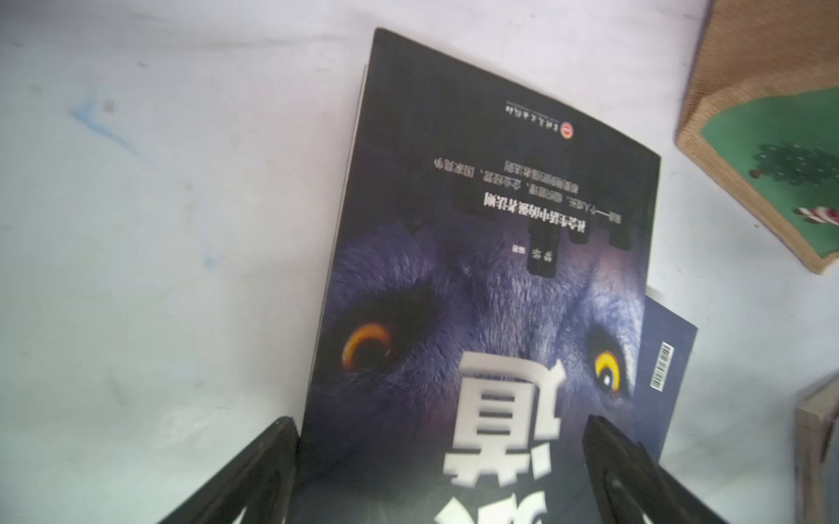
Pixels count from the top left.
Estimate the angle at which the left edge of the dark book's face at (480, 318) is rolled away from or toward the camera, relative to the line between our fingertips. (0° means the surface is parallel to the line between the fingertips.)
19° toward the camera.
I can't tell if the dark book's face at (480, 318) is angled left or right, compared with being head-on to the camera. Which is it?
Right.
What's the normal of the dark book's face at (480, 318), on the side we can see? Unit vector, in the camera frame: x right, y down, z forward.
x=0.28, y=-0.06, z=-0.96
